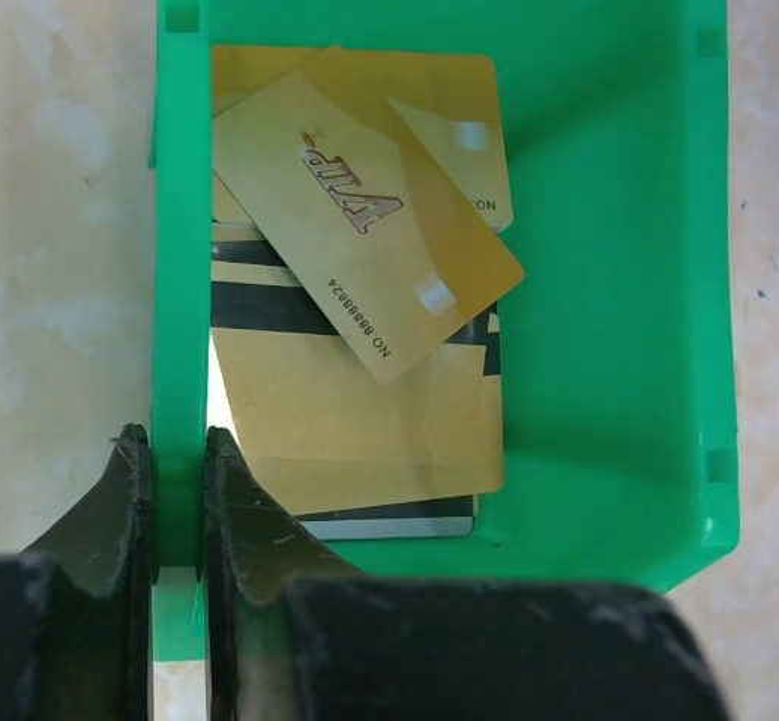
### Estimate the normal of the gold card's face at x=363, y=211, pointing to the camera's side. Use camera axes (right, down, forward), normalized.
(0.41, -0.12, -0.91)

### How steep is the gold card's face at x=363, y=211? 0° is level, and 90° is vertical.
8 deg

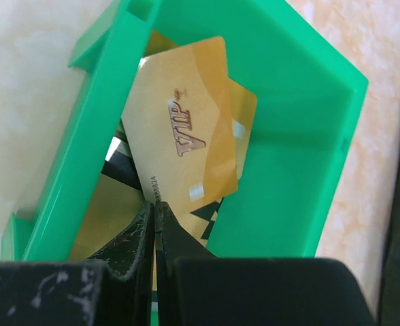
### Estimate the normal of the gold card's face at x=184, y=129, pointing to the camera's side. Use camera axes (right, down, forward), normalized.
(0.44, 0.22, -0.87)

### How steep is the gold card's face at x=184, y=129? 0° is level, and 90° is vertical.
10 deg

